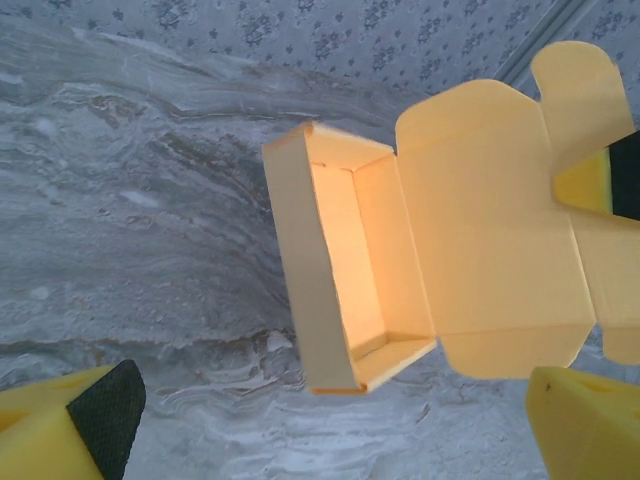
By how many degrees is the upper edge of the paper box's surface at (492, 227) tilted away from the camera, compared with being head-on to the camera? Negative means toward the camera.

-1

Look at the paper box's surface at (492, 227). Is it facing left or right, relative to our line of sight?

Left.

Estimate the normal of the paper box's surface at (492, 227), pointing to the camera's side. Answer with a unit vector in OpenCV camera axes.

x=-0.61, y=0.05, z=-0.79

